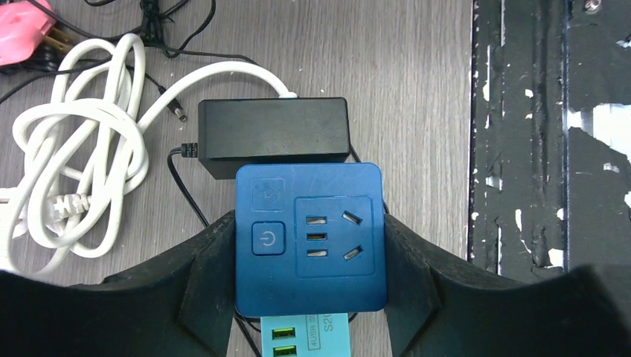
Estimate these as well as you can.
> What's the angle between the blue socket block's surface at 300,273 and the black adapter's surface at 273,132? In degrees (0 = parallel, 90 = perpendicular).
5°
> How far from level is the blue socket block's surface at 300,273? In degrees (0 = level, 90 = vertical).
9°
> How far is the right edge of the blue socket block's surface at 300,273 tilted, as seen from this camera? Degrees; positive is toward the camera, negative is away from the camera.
0
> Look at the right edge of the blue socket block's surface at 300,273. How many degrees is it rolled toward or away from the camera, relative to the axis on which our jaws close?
3° away
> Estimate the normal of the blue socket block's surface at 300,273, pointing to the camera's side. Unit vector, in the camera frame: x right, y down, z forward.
[0.05, -0.15, -0.99]
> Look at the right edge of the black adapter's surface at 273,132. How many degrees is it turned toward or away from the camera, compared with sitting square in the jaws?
6° away
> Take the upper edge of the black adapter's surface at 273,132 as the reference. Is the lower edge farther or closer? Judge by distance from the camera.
closer
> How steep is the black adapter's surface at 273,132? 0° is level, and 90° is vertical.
14°
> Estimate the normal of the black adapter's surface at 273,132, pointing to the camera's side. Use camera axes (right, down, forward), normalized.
[0.11, -0.21, -0.97]
